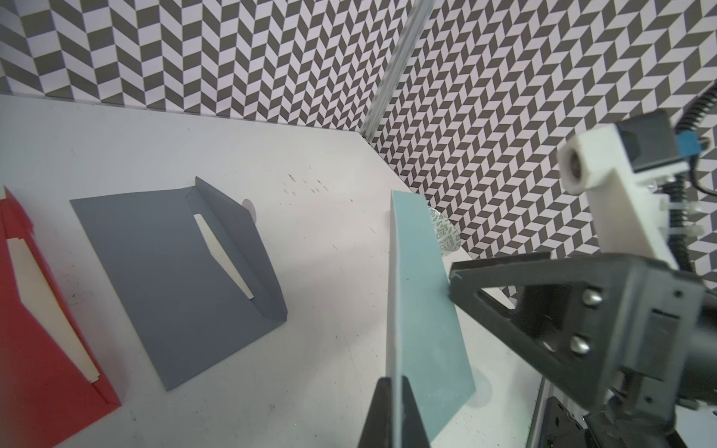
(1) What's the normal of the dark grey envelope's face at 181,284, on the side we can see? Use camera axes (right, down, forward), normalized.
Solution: x=0.40, y=-0.68, z=-0.61
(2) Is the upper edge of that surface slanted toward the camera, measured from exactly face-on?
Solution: no
